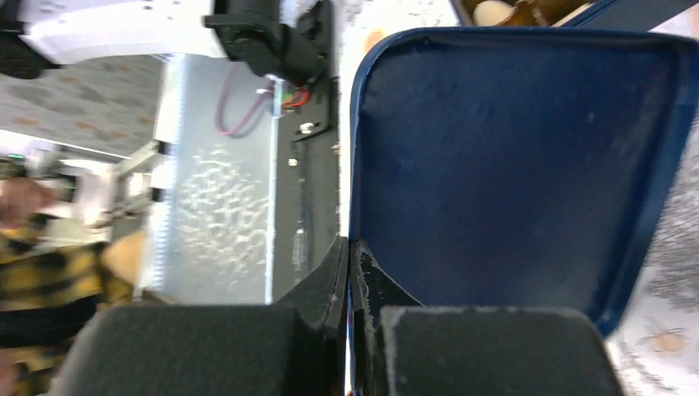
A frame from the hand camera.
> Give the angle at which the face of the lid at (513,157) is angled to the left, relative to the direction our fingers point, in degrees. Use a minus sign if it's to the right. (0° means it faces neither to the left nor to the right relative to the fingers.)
-17
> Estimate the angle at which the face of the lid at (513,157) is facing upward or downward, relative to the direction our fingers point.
34° up
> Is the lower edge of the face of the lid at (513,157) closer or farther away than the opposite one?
Farther away
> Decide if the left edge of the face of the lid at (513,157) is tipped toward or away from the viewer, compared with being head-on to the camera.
Toward
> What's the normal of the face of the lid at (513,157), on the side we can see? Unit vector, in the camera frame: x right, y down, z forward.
[0.24, 0.26, -0.94]
